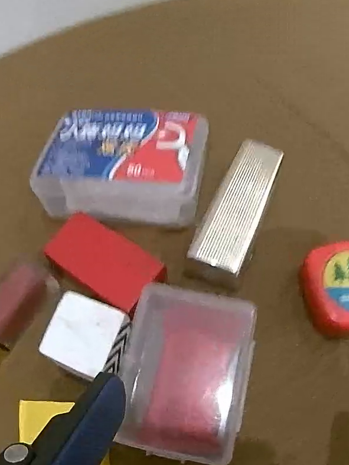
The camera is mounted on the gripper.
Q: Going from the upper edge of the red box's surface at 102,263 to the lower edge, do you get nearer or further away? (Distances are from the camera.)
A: Nearer.
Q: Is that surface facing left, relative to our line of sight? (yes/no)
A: Yes.
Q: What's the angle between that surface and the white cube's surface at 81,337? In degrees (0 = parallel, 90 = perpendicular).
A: 4°.
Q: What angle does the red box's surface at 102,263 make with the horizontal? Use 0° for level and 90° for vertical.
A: 2°.
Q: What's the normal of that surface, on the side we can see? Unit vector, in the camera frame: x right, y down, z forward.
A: x=-0.10, y=-0.55, z=-0.83
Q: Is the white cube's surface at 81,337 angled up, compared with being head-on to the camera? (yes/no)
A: Yes.
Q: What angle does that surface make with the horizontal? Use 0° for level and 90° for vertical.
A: 2°.
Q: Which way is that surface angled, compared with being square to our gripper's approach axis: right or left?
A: Right.
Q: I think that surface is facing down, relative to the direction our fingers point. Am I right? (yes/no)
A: No.
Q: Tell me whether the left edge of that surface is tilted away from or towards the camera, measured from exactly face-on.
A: Away.
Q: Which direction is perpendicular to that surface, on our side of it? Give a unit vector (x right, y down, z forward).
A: x=-0.09, y=-0.50, z=-0.86
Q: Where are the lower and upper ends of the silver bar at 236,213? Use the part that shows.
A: 206,283 and 267,144
